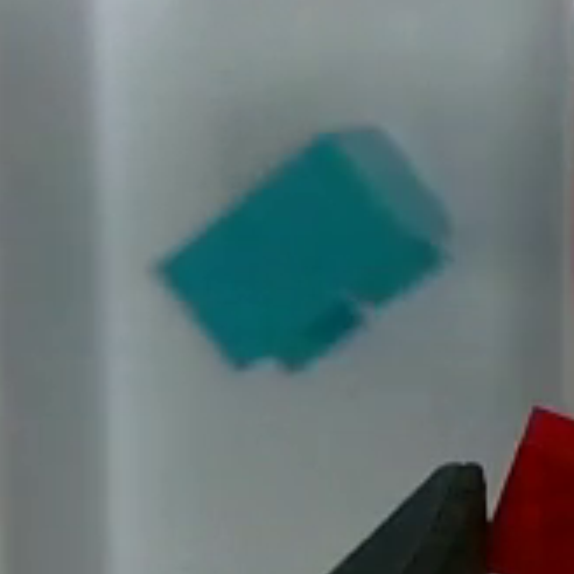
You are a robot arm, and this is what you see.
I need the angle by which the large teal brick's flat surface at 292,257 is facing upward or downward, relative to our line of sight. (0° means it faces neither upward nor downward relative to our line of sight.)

7 degrees downward

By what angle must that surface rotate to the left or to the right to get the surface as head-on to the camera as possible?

turn it 15 degrees to the right

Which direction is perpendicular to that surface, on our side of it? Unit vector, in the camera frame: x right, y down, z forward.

x=-0.26, y=0.14, z=-0.95

